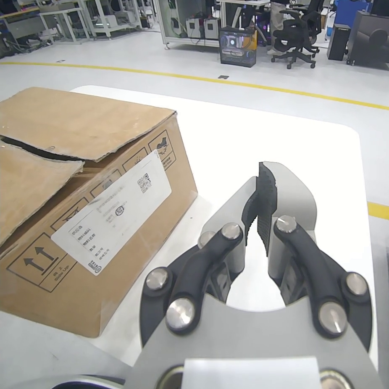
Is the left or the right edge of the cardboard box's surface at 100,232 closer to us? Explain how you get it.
Normal (right, down, forward): (0.83, 0.27, -0.48)
Result: The left edge
